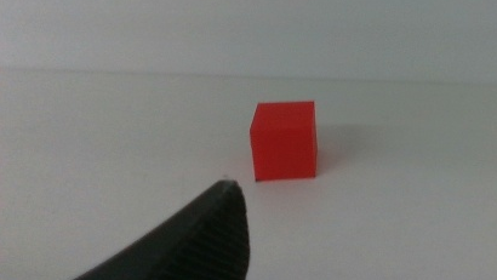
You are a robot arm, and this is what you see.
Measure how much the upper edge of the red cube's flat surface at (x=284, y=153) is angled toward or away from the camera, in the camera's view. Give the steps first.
Normal (right, down, forward): x=-0.09, y=0.54, z=-0.84
Result: 34° toward

